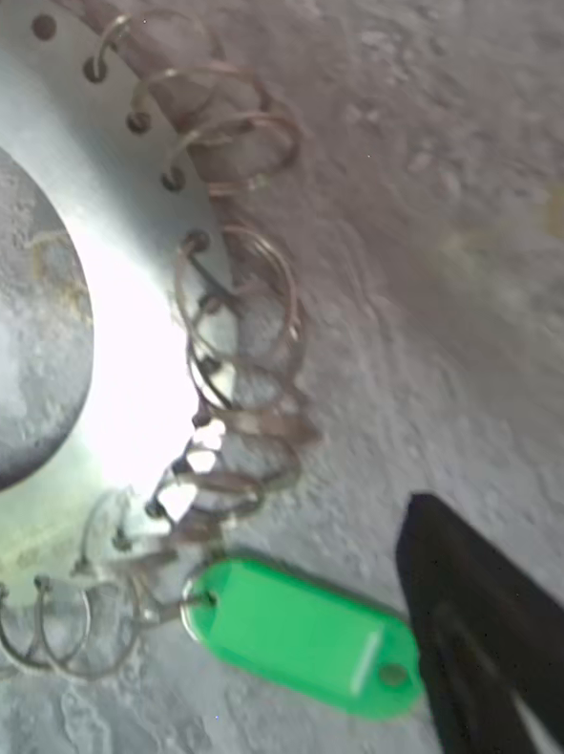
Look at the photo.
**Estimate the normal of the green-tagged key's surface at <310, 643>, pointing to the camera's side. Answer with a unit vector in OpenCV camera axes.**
(0.11, 0.42, -0.90)

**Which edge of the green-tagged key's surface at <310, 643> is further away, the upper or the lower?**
lower

